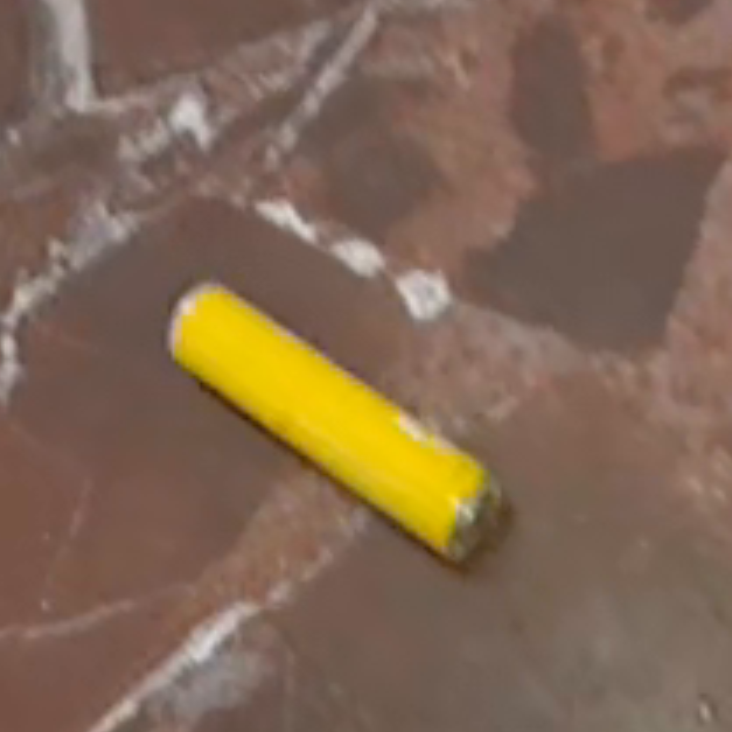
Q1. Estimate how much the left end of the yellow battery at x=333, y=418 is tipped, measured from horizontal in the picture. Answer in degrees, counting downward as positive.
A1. -35

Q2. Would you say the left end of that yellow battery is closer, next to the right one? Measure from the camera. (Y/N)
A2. N

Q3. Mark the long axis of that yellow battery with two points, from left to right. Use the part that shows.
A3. x=177, y=310 and x=494, y=529

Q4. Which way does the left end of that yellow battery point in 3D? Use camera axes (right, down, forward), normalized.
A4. [-0.77, -0.48, 0.42]

